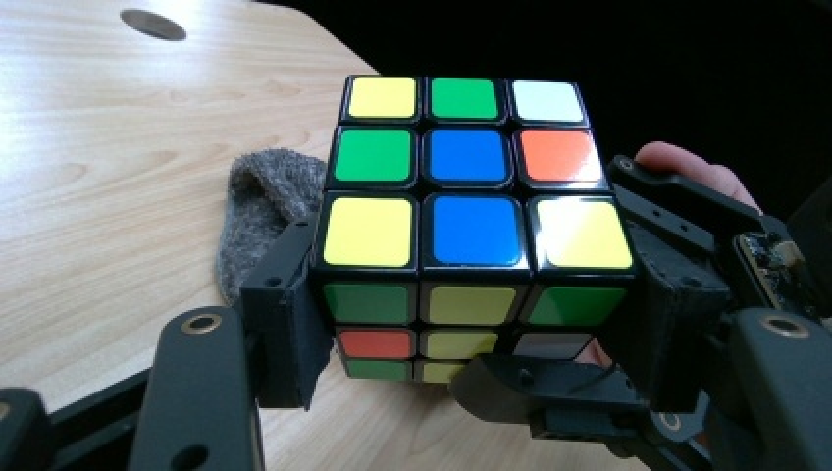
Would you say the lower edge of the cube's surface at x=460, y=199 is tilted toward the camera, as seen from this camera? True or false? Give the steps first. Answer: Normal (right, down, forward): [-0.02, -0.53, -0.85]
Result: true
